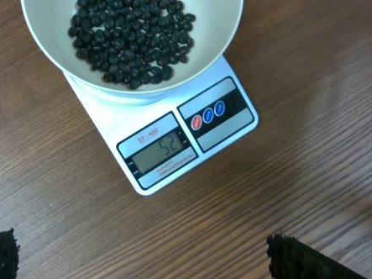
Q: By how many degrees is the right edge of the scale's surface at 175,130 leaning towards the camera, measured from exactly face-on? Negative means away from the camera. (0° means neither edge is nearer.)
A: -12
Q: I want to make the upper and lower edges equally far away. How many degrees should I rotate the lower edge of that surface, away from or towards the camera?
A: turn it 3° away from the camera
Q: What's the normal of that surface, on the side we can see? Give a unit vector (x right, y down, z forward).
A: x=0.24, y=-0.01, z=-0.97
